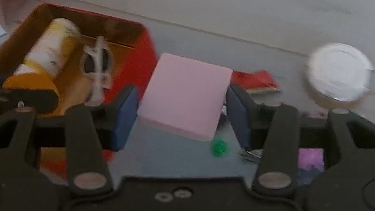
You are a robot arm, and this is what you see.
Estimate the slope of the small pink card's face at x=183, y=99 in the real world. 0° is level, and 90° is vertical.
9 degrees.
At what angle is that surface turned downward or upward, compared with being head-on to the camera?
Upward by 23 degrees.
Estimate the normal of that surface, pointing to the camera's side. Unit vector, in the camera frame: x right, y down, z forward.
(-0.08, -0.37, -0.93)
